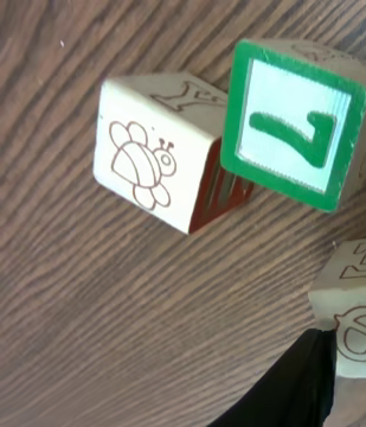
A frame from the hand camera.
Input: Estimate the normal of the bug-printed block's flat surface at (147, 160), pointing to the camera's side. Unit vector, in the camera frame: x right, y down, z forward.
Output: (-0.63, 0.37, -0.68)
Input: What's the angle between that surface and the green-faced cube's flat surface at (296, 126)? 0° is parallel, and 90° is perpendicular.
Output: 1 degree.
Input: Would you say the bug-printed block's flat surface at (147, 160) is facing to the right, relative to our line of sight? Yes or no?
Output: No.
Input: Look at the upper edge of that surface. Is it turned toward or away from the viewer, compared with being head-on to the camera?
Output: Toward the viewer.
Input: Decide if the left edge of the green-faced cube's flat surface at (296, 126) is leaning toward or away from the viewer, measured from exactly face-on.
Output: Away from the viewer.
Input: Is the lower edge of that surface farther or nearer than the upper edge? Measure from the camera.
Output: Farther.
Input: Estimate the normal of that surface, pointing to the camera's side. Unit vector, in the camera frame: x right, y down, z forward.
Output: (-0.64, 0.38, -0.67)
